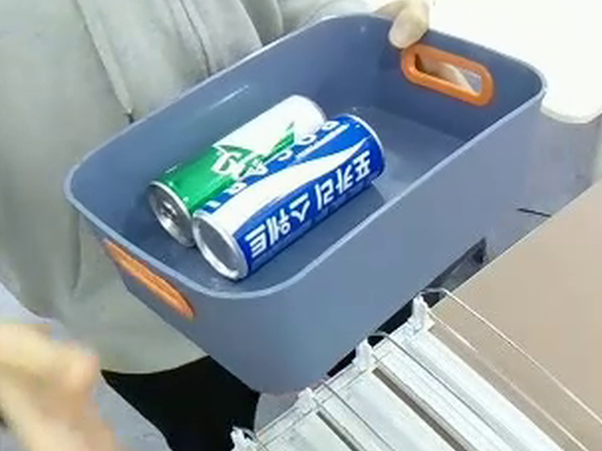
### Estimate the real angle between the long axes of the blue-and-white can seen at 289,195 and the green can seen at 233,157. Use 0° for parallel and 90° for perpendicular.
4°.

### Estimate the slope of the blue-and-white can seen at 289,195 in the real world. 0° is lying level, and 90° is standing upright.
0°.

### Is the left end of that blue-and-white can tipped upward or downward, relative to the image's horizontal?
Downward.

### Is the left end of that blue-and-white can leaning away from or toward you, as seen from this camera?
Toward me.

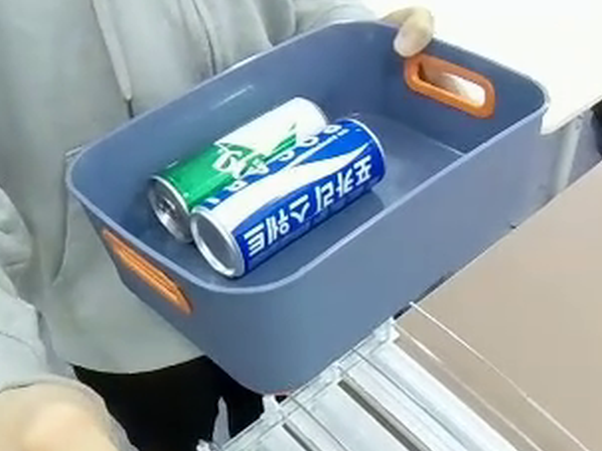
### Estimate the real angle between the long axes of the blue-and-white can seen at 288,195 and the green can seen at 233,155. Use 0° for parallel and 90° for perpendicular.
0°.

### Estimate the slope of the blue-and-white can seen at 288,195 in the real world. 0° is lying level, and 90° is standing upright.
1°.

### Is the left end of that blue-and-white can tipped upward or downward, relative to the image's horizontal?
Downward.

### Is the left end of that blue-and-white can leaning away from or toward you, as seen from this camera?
Toward me.

